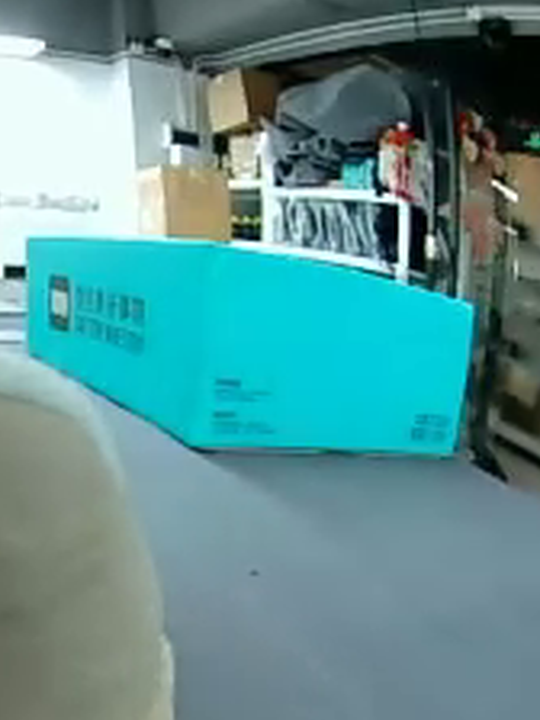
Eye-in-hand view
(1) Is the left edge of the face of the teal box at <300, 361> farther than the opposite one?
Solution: no
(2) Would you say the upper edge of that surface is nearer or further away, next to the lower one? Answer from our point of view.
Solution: nearer
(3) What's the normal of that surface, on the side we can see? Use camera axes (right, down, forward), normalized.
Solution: x=0.60, y=0.20, z=-0.77
